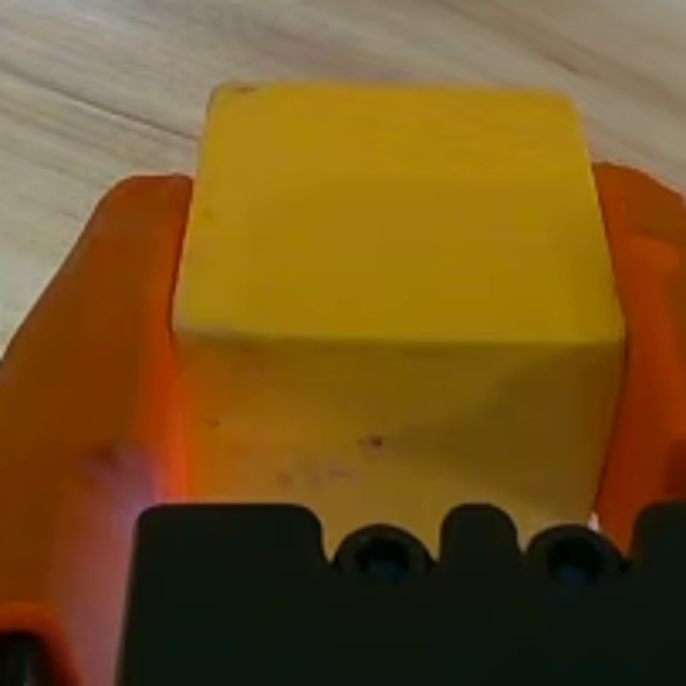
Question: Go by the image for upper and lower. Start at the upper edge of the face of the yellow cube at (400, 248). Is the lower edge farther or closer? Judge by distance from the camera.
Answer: Closer

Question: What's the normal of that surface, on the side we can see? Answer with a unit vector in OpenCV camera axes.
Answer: x=-0.02, y=-0.63, z=-0.78

